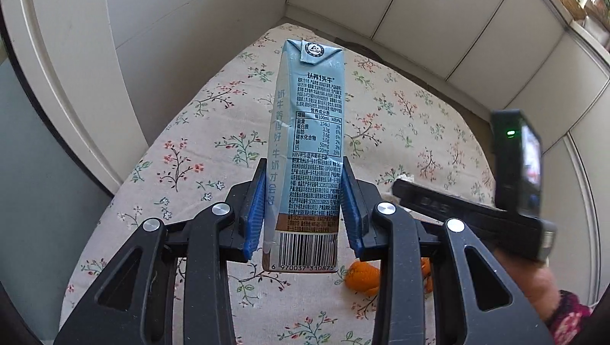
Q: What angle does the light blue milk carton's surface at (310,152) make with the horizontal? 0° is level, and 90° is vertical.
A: 24°.
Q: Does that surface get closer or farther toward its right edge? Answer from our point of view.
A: Farther.
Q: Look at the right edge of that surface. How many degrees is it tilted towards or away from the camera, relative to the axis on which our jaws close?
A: 14° away from the camera.
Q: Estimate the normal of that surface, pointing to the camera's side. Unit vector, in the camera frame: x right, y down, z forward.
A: (0.25, 0.01, -0.97)
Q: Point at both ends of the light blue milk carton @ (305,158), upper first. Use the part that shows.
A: (313,41) and (297,273)
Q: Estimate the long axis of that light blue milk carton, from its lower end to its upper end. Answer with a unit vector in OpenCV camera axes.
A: (0.07, -1.00, 0.00)
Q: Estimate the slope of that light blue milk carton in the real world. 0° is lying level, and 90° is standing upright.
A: 25°.
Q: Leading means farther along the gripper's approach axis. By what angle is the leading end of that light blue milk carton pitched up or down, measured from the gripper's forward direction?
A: 59° up.
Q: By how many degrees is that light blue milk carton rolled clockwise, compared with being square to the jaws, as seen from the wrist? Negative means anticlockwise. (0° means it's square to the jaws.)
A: 4
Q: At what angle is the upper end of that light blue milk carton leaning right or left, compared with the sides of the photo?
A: 4° right.
